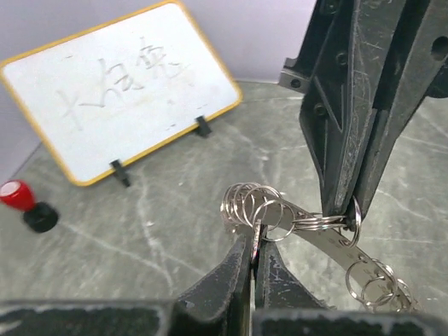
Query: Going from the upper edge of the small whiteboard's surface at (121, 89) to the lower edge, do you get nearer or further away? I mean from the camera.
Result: nearer
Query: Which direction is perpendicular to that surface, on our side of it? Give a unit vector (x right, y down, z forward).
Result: x=0.17, y=-0.26, z=-0.95
